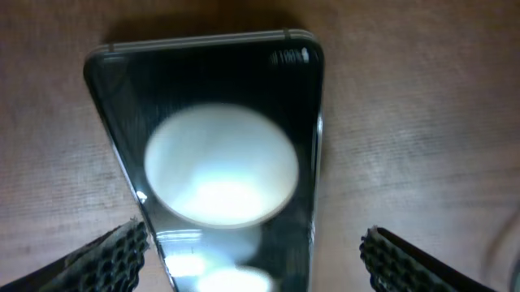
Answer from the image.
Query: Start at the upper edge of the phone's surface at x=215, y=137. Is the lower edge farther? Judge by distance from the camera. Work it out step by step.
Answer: Normal (right, down, forward): x=0.04, y=0.48, z=-0.88
Result: yes
